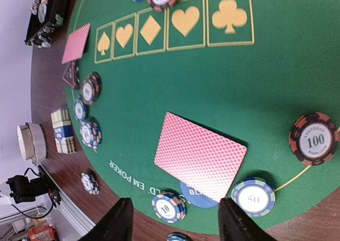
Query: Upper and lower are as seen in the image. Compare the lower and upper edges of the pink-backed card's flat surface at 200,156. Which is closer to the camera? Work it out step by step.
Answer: Normal (right, down, forward): x=-0.58, y=0.11, z=-0.81
Result: The upper edge.
